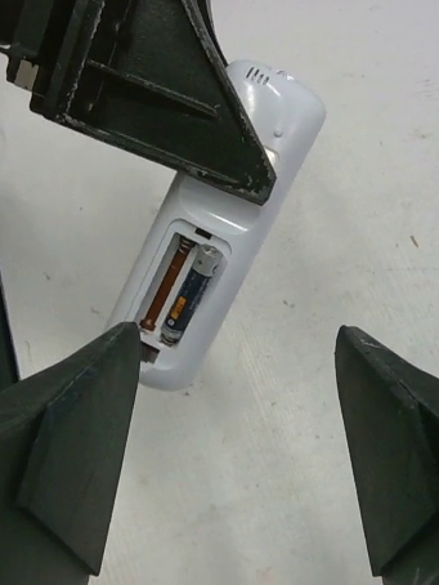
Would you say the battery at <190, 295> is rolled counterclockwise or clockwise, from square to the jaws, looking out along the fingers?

CW

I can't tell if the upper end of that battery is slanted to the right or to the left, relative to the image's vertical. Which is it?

right

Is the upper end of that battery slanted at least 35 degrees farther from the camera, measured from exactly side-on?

no

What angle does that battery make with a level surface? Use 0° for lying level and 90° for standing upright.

33 degrees

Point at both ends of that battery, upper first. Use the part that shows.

<214, 247> and <164, 343>

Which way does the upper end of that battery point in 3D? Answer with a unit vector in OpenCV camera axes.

[0.46, -0.86, -0.21]

